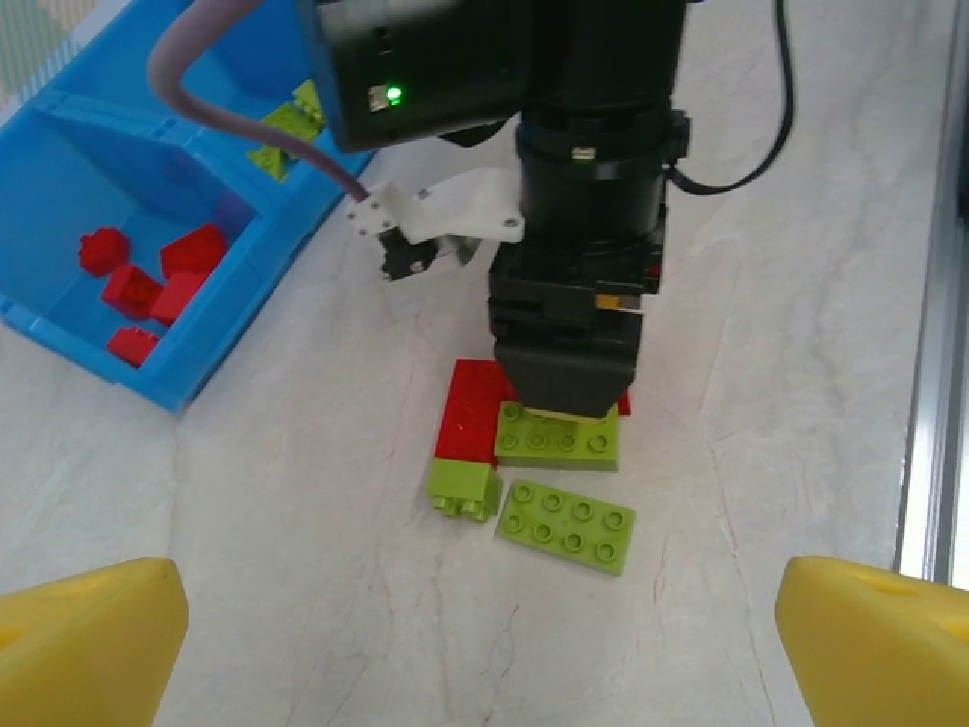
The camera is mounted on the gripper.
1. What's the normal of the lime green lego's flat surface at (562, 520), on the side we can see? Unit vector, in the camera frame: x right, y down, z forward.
x=-0.25, y=-0.45, z=-0.86
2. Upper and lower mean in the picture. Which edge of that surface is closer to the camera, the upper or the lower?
the lower edge
